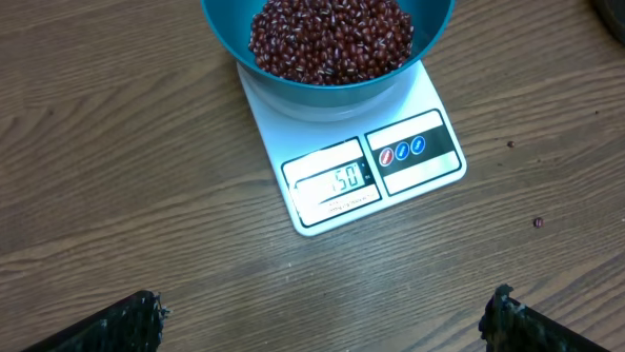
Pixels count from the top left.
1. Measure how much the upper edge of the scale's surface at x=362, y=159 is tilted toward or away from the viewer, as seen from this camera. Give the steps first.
Normal (right, down, forward): x=0.00, y=-0.17, z=-0.99
Result: 13 degrees away.
